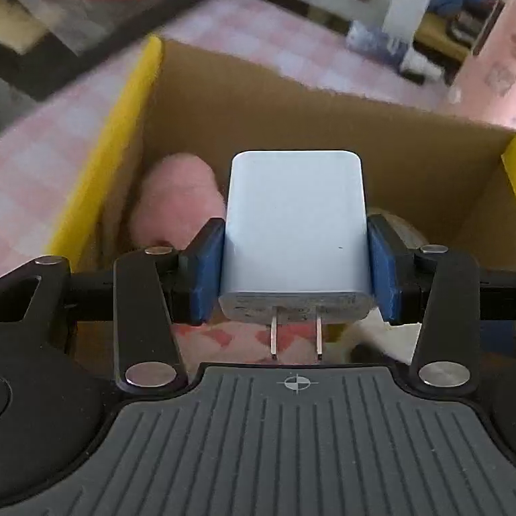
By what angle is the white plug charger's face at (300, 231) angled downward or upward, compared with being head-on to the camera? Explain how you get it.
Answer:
Normal (right, down, forward): x=-0.10, y=-0.34, z=-0.93
Result: upward by 23 deg
